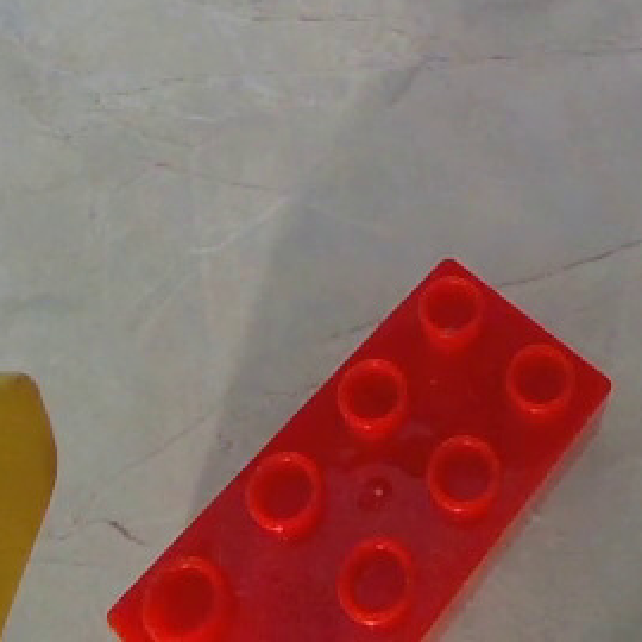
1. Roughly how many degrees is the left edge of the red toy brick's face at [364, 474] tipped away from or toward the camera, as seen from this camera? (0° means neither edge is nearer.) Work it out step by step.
Normal (right, down, forward): [-0.08, -0.38, -0.92]
Result: 3° away
